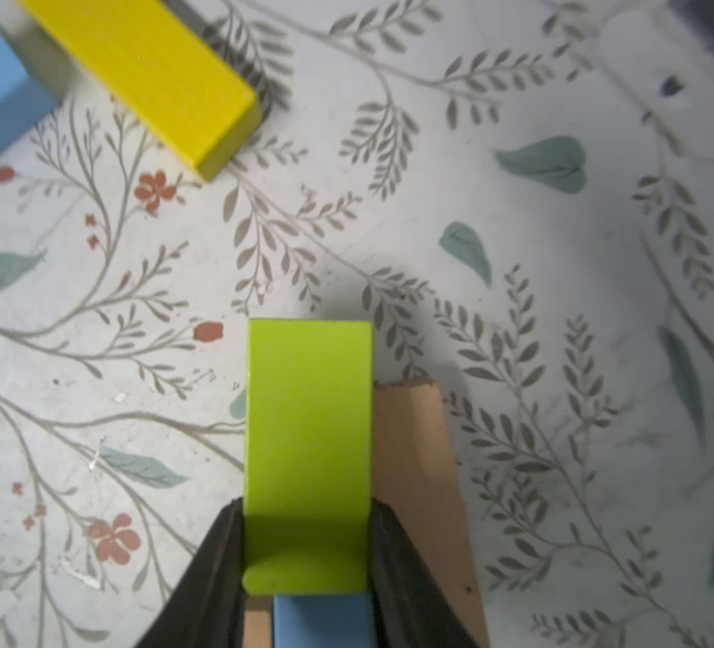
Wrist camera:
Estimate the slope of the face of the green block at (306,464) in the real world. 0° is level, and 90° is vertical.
0 degrees

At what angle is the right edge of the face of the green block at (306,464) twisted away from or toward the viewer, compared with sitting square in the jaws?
Away by 1 degree

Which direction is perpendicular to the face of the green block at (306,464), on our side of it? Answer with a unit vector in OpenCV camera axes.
x=0.14, y=-0.03, z=-0.99

